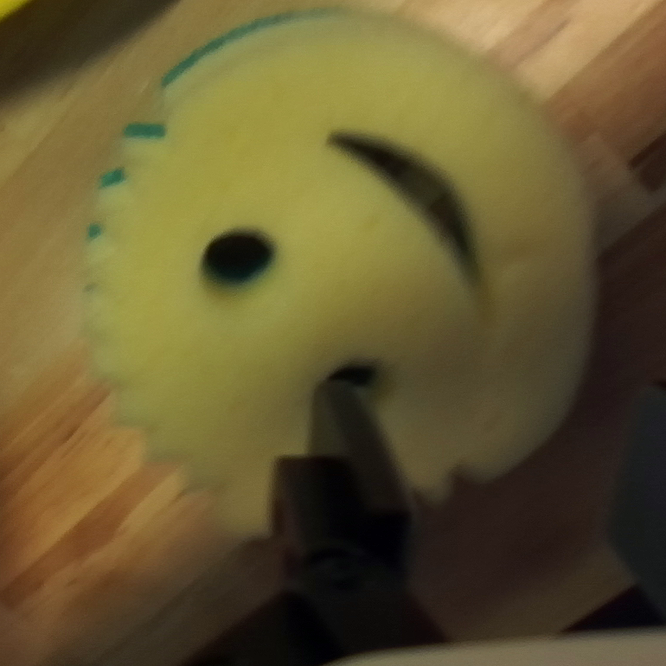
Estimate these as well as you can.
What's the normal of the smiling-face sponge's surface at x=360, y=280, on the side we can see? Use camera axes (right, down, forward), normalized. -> x=0.13, y=0.36, z=-0.92
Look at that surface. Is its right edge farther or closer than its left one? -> Farther.
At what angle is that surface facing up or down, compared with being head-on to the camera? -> Down by 18°.
